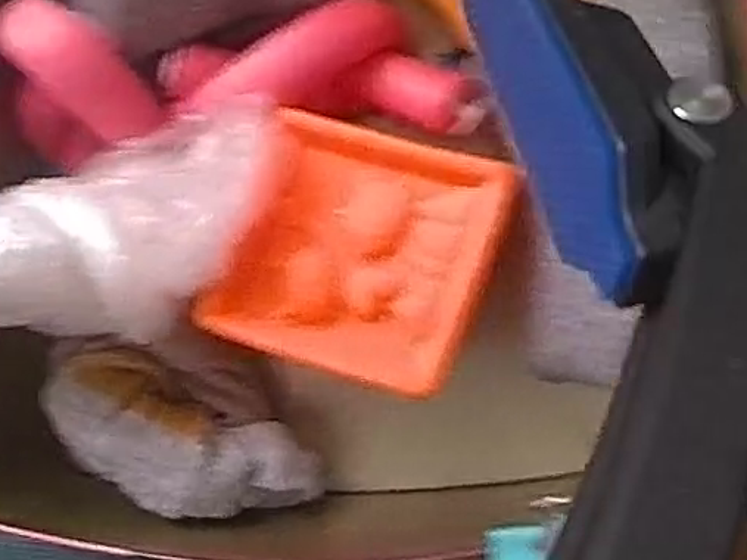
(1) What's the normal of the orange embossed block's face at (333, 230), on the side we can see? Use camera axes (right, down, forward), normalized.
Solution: (-0.12, 0.04, -0.99)
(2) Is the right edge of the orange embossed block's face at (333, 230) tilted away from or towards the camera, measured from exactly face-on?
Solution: towards the camera
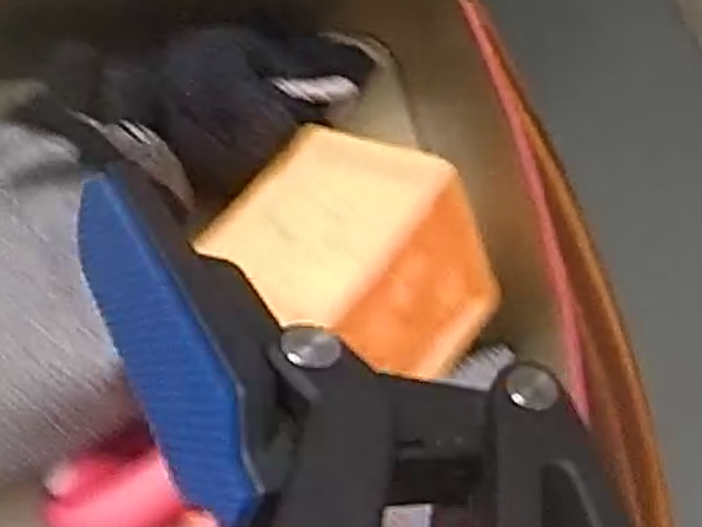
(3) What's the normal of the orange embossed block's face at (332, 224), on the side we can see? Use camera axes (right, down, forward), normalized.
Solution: (-0.36, -0.62, -0.70)
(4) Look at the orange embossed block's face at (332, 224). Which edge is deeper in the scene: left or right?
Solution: the left edge
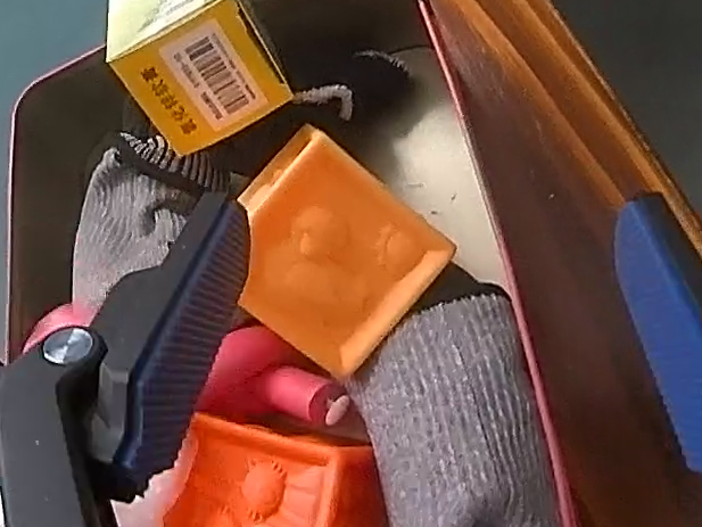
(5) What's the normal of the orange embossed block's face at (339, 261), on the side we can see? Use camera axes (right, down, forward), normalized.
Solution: (0.19, 0.27, -0.94)
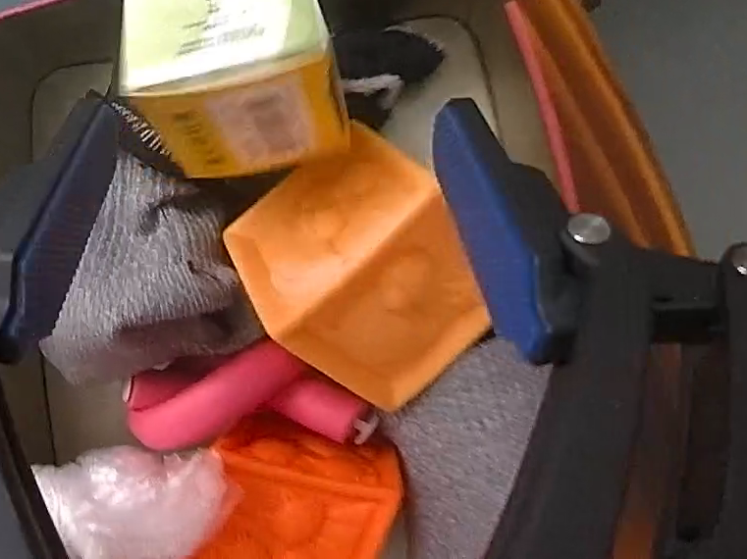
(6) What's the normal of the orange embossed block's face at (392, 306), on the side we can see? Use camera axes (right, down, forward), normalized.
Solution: (0.44, 0.55, -0.71)
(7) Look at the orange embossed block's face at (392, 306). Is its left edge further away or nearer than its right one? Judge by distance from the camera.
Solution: nearer
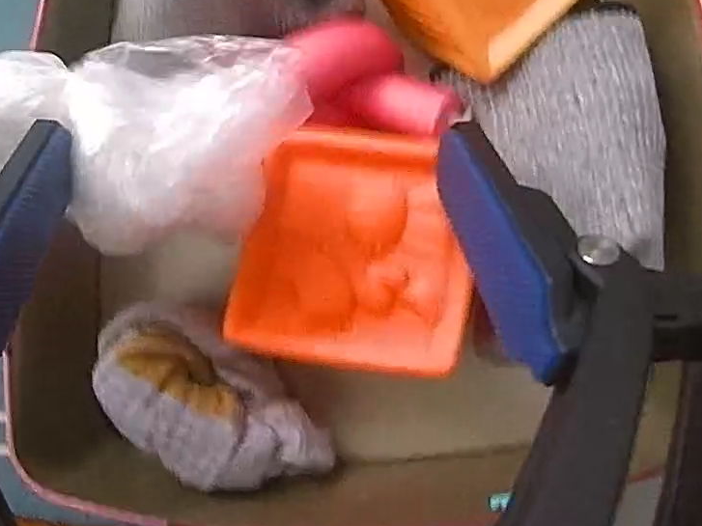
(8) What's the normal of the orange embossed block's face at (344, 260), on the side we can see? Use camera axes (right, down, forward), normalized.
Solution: (-0.06, -0.01, -1.00)
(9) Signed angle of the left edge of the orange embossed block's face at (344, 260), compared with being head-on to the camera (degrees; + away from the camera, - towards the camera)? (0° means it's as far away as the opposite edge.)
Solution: 4
